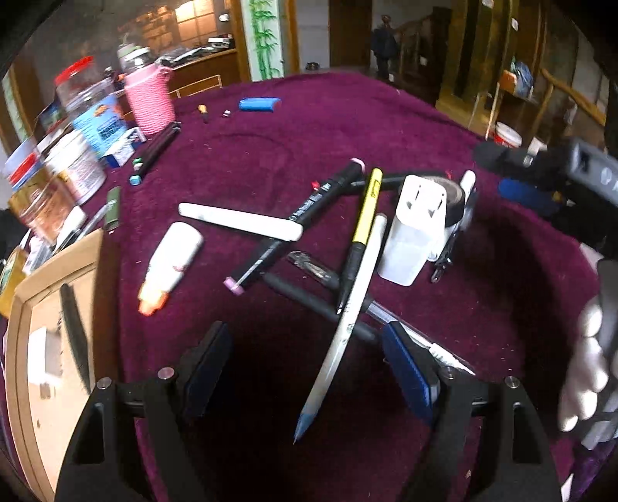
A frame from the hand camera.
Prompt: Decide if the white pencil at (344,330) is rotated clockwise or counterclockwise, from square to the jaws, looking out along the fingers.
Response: CW.

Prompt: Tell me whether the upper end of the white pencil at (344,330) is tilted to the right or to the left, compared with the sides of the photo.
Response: Right.

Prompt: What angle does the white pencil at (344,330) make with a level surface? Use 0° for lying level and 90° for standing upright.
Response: 9°.

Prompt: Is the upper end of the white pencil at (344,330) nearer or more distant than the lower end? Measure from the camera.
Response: More distant.

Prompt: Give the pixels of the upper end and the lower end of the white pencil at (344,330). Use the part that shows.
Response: (383,214) and (294,442)

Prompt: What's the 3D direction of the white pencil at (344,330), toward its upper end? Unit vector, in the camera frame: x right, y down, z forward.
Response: x=0.39, y=-0.83, z=0.40

